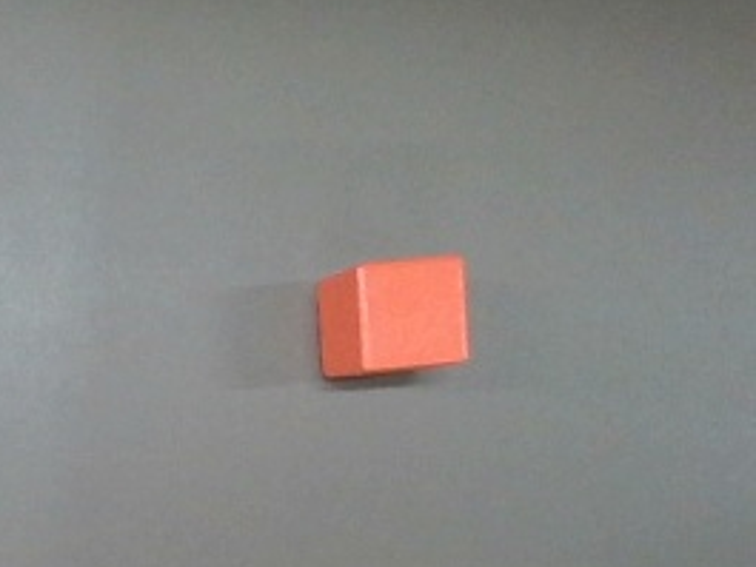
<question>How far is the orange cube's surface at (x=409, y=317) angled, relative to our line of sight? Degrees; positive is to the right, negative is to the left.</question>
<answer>25</answer>
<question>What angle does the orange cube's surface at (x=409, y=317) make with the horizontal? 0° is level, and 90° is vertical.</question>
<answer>1 degree</answer>
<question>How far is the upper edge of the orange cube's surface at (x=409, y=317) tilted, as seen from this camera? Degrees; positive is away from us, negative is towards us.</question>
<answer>6</answer>
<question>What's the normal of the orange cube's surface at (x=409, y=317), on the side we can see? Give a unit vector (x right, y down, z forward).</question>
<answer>(0.39, -0.12, -0.91)</answer>
